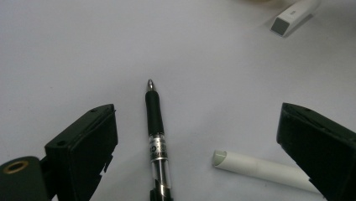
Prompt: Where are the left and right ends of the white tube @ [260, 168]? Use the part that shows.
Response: [213, 156] and [319, 184]

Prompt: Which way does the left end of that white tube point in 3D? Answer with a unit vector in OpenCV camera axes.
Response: [-0.97, -0.24, 0.07]

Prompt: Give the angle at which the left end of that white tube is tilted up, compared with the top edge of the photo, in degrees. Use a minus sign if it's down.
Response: 15

